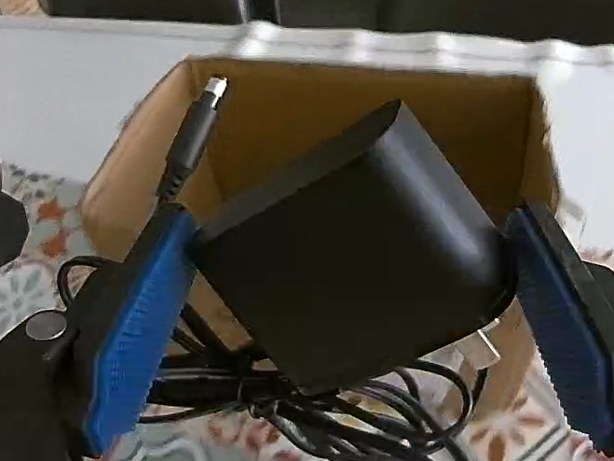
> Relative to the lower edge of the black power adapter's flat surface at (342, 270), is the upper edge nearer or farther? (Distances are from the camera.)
Nearer.
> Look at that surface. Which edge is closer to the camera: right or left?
The right edge.
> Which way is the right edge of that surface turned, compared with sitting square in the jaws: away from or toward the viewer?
Toward the viewer.
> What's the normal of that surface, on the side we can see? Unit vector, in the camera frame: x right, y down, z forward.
[-0.24, 0.47, -0.85]
